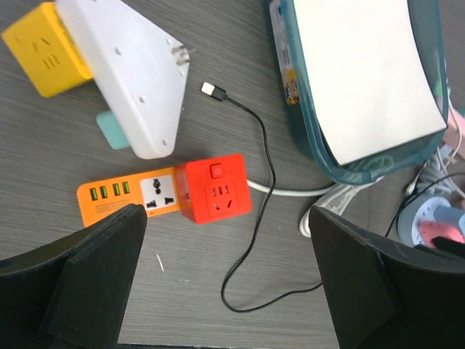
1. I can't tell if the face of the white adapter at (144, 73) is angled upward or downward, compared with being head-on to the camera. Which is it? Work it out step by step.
Normal (right, down, forward): x=0.88, y=-0.10, z=-0.47
Result: up
